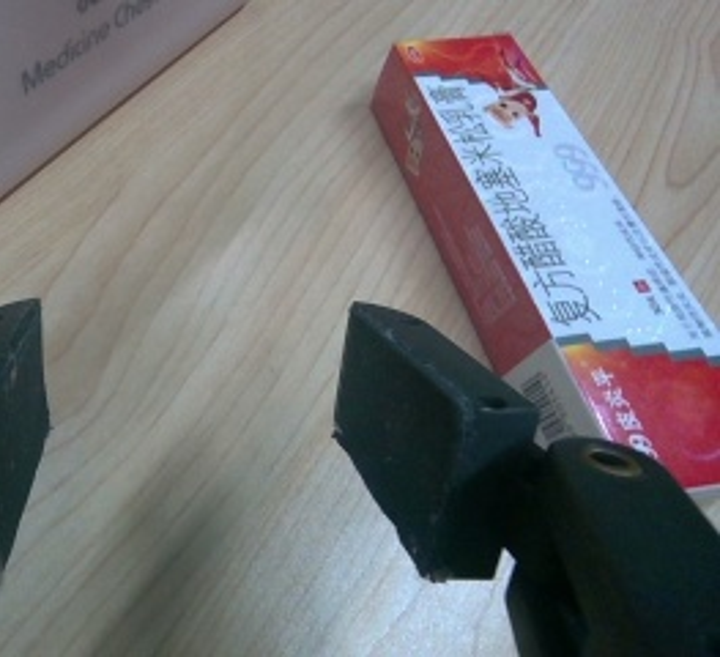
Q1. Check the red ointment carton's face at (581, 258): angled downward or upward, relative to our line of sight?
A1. up

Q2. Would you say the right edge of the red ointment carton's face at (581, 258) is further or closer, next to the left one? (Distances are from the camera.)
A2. further

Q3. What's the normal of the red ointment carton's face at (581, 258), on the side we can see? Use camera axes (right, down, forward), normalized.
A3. [0.30, -0.48, -0.82]

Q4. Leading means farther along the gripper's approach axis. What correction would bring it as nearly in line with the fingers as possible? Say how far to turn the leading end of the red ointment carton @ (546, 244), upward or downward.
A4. turn it 43 deg down

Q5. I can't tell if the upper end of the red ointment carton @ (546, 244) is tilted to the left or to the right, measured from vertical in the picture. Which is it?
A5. left

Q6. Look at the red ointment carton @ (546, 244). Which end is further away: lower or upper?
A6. upper

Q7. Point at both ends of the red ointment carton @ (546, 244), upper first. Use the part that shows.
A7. (414, 30) and (700, 492)

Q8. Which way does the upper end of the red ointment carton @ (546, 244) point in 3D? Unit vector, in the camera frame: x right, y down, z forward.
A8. [-0.31, -0.86, 0.41]

